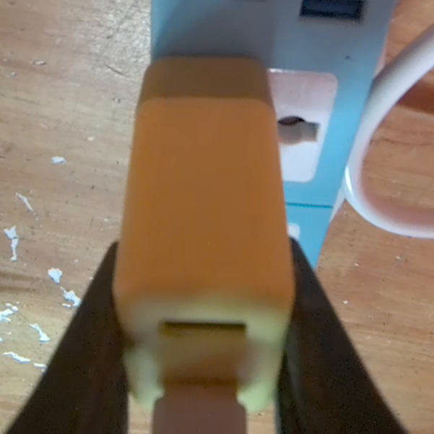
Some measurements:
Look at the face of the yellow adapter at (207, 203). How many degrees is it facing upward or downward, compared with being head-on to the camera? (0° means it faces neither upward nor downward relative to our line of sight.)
Up by 27 deg
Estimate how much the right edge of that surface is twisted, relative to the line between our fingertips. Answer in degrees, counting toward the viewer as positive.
0
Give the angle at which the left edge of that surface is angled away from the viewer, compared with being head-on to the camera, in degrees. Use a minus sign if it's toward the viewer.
0
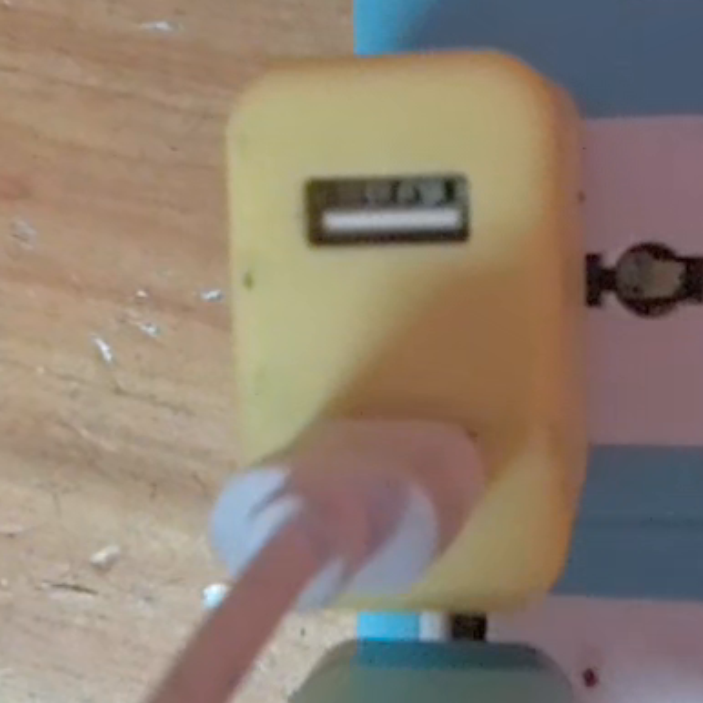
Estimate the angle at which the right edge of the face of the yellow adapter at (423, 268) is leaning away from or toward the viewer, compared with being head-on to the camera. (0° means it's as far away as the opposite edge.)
Toward by 3 deg
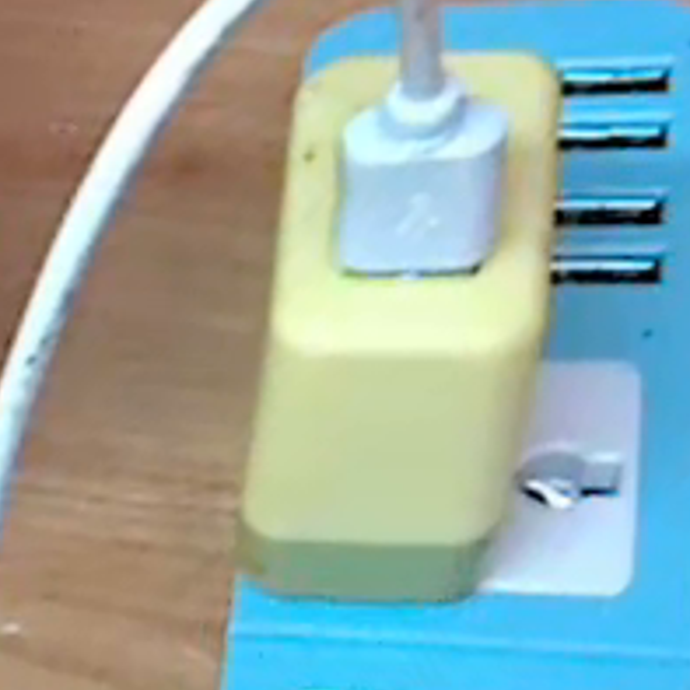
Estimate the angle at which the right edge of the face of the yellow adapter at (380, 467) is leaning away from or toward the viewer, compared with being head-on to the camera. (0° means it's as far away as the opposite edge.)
Toward by 7 deg
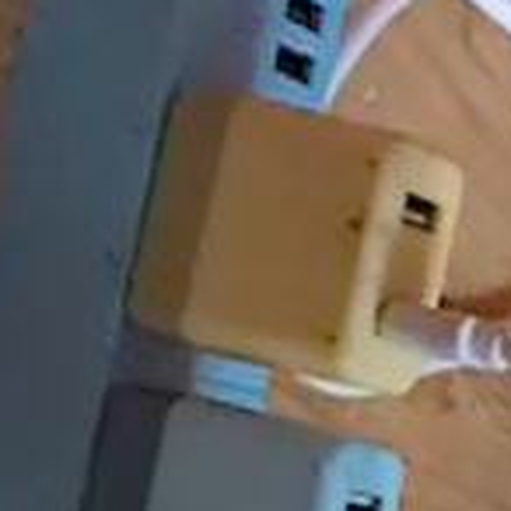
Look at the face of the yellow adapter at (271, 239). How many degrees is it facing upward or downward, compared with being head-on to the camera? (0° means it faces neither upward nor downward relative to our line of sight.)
Up by 11 deg
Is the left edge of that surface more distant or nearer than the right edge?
More distant
